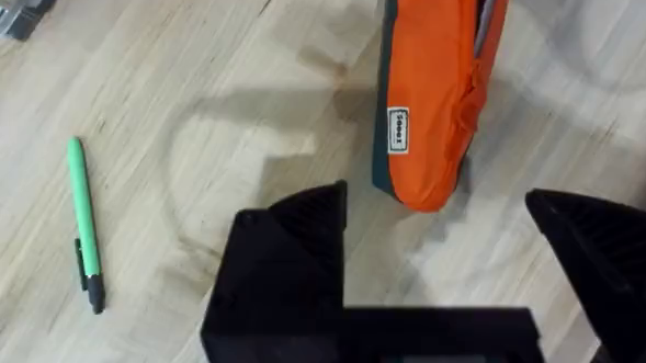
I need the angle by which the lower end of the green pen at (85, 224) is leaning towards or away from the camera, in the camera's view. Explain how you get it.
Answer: Ends: lower (96, 313); upper (73, 137)
Axis, upper to lower (right, down, forward): [0.10, 0.99, 0.07]
Result: Away by 6°
